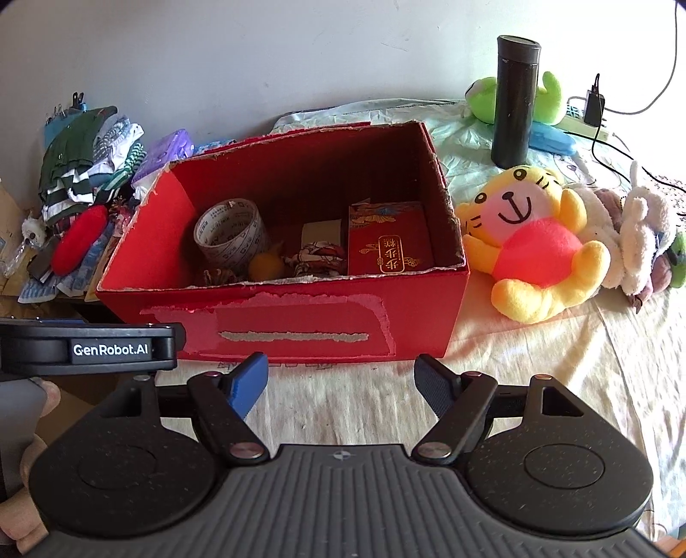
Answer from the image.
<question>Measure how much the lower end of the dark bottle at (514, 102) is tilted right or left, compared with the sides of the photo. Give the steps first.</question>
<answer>Ends: lower (507, 169); upper (517, 36)
Result: Left by 5 deg</answer>
